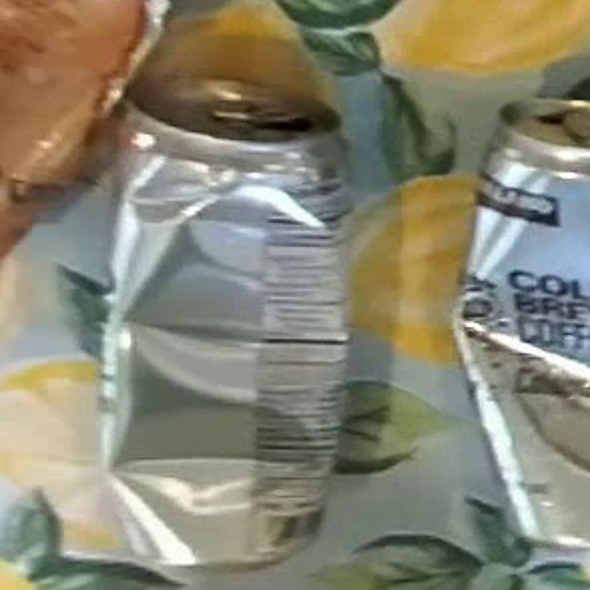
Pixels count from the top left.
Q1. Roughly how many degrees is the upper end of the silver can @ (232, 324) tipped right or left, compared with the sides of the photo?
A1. right by 1 deg

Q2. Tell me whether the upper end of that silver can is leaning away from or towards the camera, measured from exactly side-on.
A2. towards

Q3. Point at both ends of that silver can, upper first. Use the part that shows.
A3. (234, 80) and (229, 566)

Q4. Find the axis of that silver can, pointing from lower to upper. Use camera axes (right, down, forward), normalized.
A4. (0.03, -0.91, -0.42)

